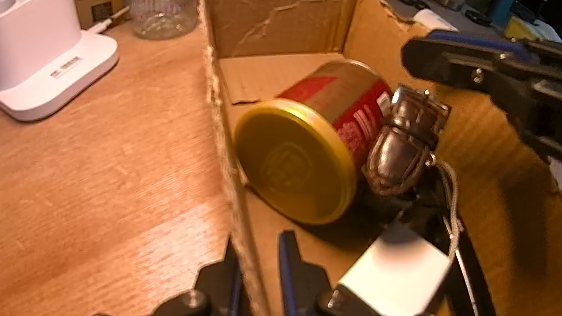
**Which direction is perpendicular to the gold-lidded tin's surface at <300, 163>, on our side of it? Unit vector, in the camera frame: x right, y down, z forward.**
[-0.54, 0.52, -0.66]

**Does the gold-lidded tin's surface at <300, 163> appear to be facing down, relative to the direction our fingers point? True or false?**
true

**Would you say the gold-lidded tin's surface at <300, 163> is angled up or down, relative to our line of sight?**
down

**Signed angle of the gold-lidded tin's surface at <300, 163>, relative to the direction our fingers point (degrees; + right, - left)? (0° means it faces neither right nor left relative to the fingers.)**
-40

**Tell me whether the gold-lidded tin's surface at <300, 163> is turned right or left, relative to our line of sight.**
left

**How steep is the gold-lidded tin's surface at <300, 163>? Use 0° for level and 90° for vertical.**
85°

